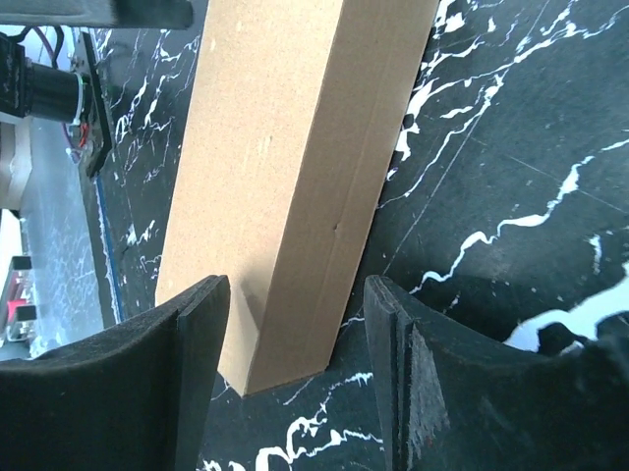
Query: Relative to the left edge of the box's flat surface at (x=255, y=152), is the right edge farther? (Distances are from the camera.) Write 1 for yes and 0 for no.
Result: 0
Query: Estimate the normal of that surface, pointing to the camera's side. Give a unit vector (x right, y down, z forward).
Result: (-0.69, -0.02, -0.72)
